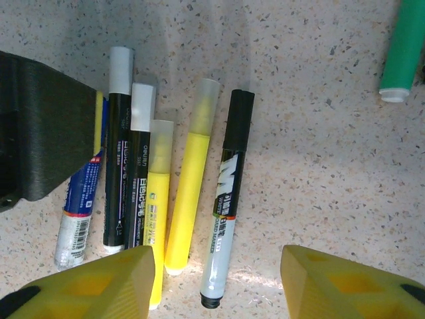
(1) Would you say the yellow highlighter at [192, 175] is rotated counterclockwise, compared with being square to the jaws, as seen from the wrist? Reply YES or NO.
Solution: NO
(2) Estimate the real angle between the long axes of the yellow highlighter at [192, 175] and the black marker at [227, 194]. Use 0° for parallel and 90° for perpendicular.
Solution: 4 degrees
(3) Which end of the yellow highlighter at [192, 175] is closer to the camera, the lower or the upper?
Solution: upper
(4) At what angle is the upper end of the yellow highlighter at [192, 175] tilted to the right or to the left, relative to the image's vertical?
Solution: 11 degrees right
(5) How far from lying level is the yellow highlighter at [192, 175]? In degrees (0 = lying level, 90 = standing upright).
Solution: 0 degrees
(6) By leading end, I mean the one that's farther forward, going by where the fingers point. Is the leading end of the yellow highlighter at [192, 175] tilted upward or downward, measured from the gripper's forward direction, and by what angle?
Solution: 70 degrees up
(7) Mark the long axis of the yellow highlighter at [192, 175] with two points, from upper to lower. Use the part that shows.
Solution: [211, 79] and [172, 275]
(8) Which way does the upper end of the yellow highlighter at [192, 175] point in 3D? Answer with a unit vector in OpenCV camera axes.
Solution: x=0.20, y=-0.97, z=-0.10
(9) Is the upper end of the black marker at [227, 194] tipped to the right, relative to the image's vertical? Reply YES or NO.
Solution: YES
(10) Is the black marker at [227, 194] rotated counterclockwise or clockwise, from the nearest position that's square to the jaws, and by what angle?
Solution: 9 degrees CW
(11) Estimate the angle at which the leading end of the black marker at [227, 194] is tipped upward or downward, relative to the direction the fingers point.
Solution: 69 degrees up
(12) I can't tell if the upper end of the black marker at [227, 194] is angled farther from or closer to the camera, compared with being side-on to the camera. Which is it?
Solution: closer
